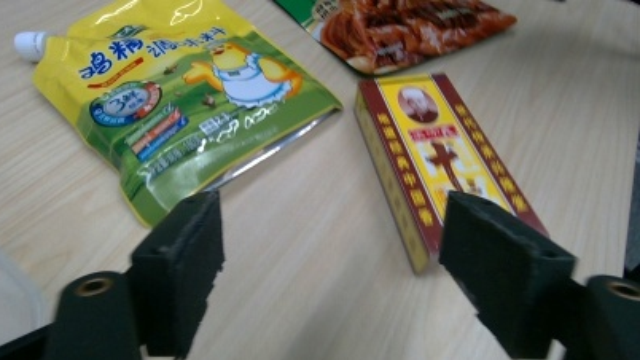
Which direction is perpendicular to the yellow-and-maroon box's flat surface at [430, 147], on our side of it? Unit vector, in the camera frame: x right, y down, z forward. (0.06, -0.59, -0.80)
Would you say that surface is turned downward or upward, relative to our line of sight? Upward
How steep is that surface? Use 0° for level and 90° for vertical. 0°
